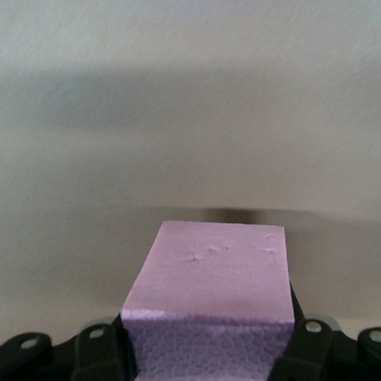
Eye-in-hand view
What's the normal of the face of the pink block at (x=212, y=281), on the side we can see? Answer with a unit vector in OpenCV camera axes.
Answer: (-0.04, -0.91, -0.40)
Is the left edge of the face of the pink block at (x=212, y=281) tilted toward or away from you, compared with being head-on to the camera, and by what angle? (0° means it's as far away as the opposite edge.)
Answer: away by 3 deg
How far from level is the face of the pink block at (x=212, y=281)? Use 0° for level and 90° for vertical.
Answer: 88 deg
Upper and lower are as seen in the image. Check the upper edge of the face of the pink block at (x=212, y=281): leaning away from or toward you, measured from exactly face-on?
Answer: away
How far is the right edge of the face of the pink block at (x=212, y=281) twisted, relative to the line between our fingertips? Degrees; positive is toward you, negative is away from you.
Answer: -1
